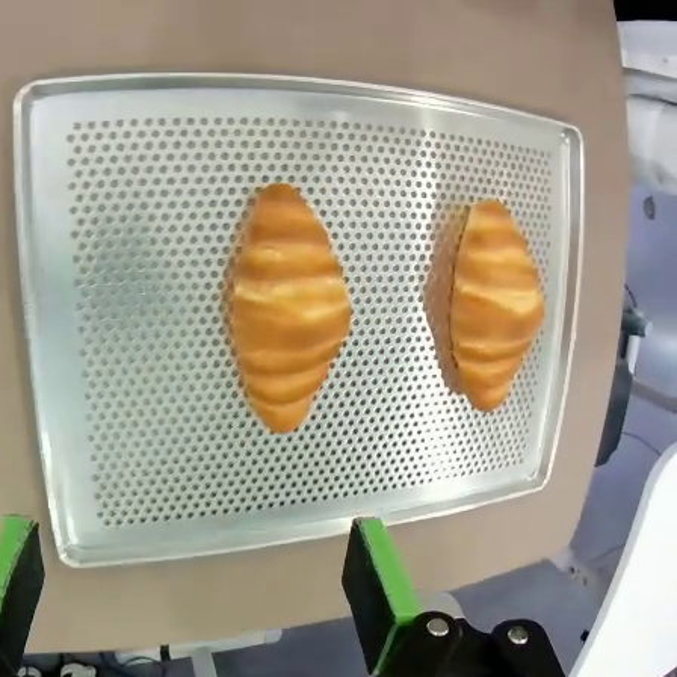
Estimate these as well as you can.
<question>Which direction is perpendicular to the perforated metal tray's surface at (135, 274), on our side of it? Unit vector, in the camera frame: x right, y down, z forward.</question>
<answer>x=0.39, y=0.22, z=-0.89</answer>
